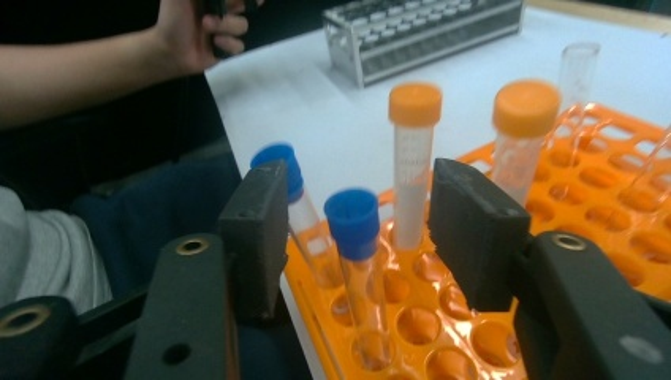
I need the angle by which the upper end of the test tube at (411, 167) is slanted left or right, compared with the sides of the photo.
Right by 3°.
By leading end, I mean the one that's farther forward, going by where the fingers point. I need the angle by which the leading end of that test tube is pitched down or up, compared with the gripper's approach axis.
Down by 68°.
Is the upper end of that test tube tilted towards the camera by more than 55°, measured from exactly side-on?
No.
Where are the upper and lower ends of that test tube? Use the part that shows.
(416, 83) and (407, 250)
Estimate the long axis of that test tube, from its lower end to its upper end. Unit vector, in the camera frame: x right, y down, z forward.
x=-0.10, y=-0.76, z=-0.65
